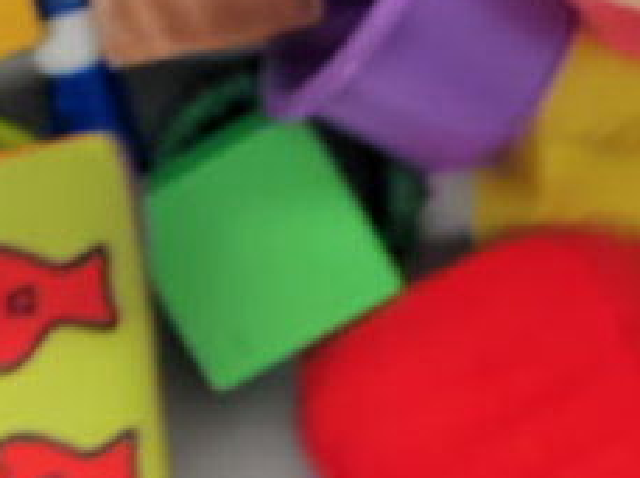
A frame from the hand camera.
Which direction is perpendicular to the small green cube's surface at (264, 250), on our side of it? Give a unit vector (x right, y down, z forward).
[0.14, 0.24, -0.96]

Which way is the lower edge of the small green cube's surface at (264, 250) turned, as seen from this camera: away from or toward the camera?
away from the camera

